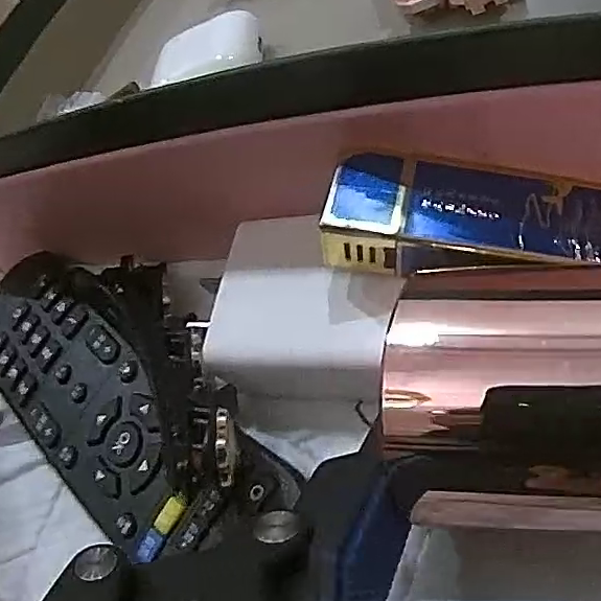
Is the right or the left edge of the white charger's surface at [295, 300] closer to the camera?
Right

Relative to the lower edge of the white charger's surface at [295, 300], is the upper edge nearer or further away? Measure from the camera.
Further away

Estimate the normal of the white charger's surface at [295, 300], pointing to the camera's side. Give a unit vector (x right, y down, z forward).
[-0.49, -0.44, -0.75]

